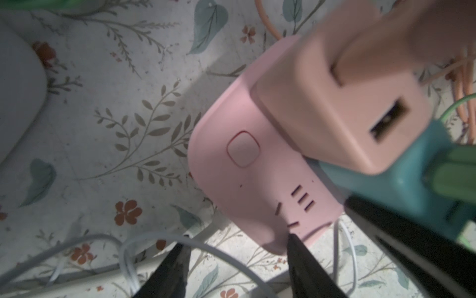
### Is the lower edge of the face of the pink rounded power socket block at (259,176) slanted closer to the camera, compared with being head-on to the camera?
no

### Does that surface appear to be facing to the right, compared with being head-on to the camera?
yes

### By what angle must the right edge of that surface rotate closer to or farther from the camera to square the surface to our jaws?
turn it 9° closer to the camera

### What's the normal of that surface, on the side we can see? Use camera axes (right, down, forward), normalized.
(0.17, 0.15, -0.97)

